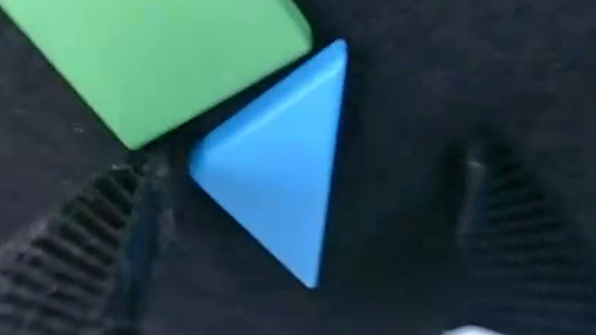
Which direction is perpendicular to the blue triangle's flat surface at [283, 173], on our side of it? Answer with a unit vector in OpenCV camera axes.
(0.03, 0.58, -0.81)
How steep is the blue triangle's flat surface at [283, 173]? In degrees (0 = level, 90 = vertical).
0°.
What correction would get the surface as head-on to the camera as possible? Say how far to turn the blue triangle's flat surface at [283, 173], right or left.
0°.
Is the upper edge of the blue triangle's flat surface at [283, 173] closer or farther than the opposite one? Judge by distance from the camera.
Closer.
